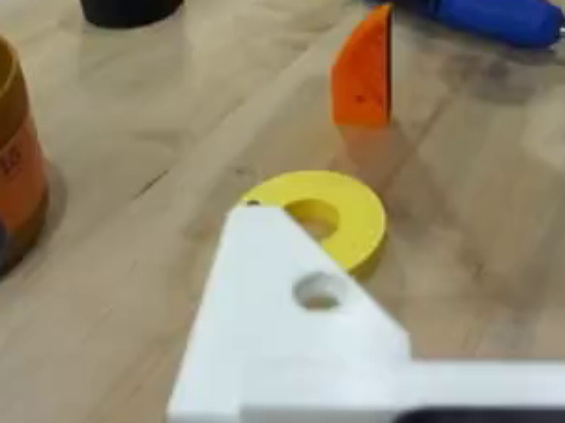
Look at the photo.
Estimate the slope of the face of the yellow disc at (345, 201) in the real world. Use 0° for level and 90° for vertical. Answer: 1 degree.
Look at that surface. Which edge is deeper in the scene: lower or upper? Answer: Upper.
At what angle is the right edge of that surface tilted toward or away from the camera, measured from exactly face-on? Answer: Toward by 4 degrees.
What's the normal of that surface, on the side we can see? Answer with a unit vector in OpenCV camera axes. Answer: (-0.10, -0.71, -0.69)
